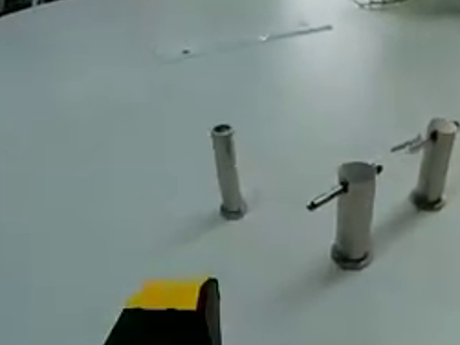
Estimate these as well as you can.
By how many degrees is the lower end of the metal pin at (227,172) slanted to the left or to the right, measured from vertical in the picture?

9 degrees right

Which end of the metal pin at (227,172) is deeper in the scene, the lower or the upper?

lower

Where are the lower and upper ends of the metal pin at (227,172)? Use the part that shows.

(236,219) and (221,125)

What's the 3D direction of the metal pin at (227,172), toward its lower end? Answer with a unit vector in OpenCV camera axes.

(0.12, 0.79, 0.61)

